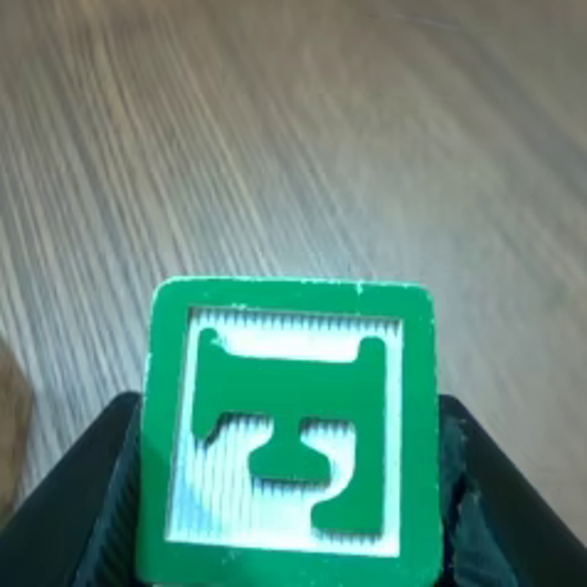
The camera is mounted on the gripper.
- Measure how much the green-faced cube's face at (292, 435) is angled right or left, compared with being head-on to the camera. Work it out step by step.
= Normal (right, down, forward): x=-0.05, y=-0.21, z=-0.98
Result: Left by 3°
